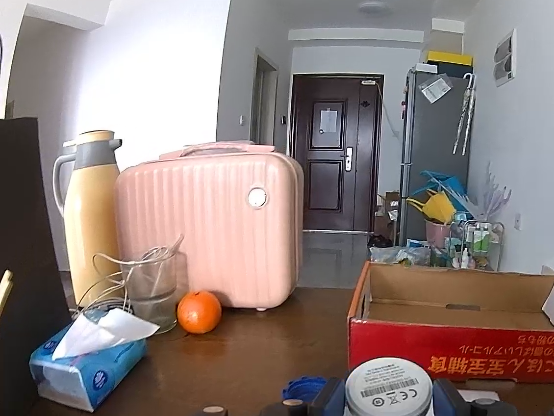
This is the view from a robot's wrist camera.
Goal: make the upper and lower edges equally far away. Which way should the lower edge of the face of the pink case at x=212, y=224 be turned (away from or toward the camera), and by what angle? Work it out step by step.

Normal (right, down, forward): (-0.20, 0.13, -0.97)
Result: turn it toward the camera by 11 degrees

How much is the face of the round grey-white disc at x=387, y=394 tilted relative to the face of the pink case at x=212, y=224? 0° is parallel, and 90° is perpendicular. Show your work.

Normal (right, down, forward): (-0.16, -0.93, -0.34)
Other normal: (-0.20, 0.13, -0.97)
Result: 76 degrees

